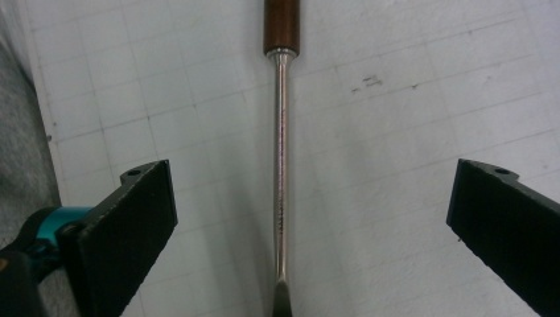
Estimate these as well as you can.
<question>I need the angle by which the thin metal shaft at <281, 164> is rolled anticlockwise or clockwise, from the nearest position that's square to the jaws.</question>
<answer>0°</answer>
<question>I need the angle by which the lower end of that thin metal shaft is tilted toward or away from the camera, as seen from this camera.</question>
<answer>toward by 3°</answer>
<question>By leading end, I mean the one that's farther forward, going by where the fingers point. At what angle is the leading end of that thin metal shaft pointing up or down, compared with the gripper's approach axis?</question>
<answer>up by 68°</answer>
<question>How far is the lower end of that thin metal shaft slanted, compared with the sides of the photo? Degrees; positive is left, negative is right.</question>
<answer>0</answer>
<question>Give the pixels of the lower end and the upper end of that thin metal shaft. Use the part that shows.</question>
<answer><280, 281> and <282, 49></answer>
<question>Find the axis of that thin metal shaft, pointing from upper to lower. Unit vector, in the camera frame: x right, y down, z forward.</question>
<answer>x=-0.01, y=1.00, z=-0.06</answer>
